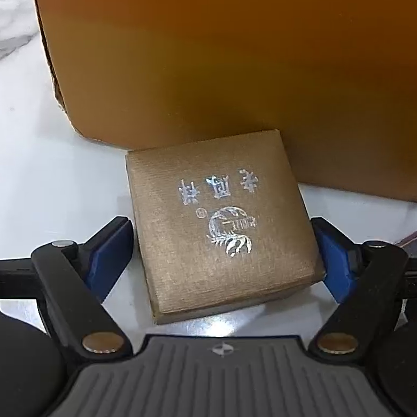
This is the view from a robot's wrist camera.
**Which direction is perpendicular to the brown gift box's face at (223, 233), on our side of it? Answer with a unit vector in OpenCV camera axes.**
[0.07, -0.30, -0.95]

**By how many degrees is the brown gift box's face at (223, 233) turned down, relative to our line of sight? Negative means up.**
-14

